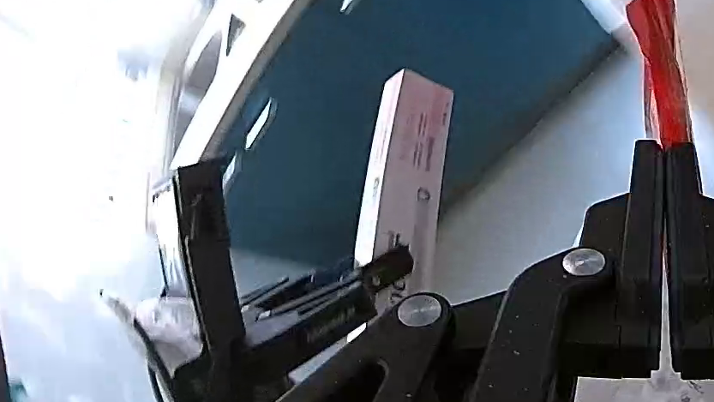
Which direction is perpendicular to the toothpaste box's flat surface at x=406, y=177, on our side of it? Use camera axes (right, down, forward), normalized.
[0.28, 0.14, -0.95]
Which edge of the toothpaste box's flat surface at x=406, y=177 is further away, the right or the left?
The right edge.
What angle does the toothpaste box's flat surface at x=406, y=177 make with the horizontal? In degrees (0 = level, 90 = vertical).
75°.
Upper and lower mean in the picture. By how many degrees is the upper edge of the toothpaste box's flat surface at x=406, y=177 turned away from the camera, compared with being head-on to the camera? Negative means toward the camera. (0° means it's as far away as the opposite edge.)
-6
